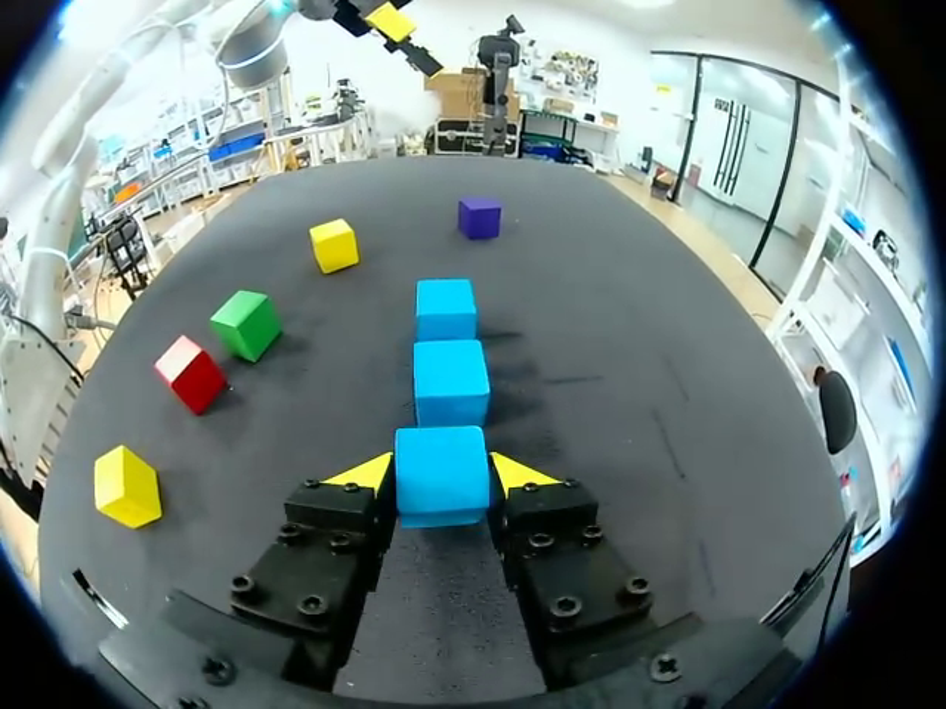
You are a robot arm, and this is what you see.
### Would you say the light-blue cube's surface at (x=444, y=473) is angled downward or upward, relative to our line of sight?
Up.

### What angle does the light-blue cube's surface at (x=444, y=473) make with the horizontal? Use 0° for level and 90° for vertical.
2 deg.

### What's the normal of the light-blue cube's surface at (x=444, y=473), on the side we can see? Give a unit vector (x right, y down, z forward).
x=0.08, y=-0.64, z=-0.77

